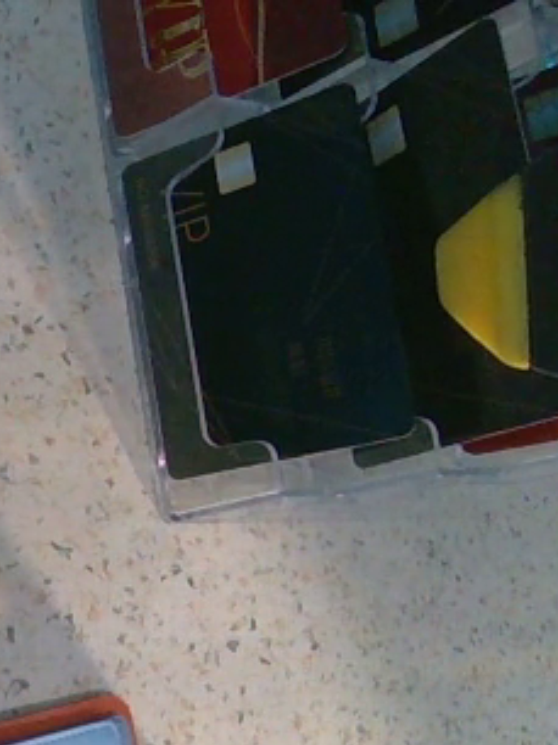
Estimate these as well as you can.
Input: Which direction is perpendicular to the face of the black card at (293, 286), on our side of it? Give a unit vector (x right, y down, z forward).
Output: x=-0.16, y=-0.17, z=-0.97
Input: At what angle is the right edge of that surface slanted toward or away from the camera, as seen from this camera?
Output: toward by 9 degrees
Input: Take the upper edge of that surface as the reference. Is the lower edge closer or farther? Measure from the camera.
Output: closer
